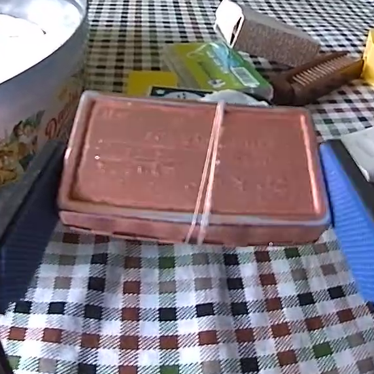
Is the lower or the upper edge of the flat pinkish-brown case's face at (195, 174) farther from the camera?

Upper.

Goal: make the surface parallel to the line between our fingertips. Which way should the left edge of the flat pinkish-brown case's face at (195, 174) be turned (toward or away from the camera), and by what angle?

Turn it 3 degrees away from the camera.

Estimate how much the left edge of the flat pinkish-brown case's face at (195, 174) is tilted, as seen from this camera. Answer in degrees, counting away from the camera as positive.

-4

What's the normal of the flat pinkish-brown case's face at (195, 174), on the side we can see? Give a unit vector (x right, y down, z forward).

[0.05, -0.47, -0.88]

